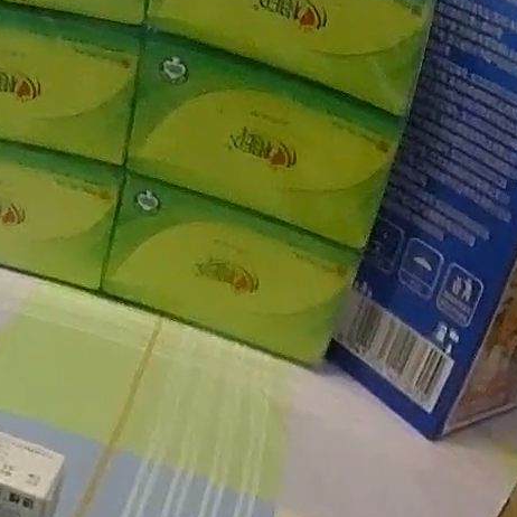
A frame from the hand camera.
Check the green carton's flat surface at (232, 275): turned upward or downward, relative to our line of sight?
down

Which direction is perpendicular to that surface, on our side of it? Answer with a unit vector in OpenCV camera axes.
x=-0.01, y=0.32, z=-0.95

